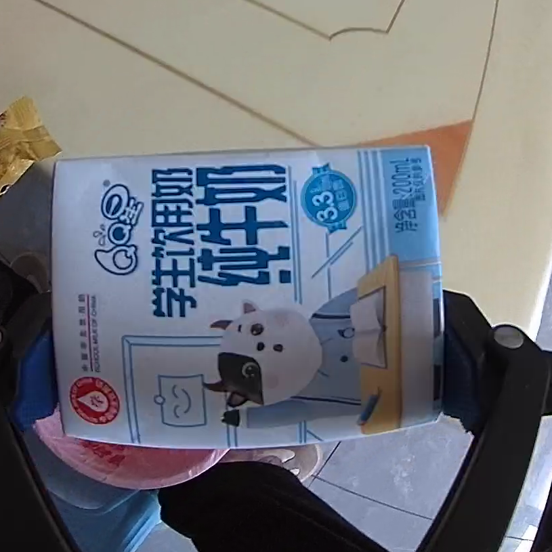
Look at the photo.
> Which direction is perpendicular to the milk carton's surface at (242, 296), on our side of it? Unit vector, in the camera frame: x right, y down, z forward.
[0.08, 0.03, -1.00]
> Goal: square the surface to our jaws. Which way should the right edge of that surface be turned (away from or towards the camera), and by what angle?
Turn it towards the camera by 1 degree.
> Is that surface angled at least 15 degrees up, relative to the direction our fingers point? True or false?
True.
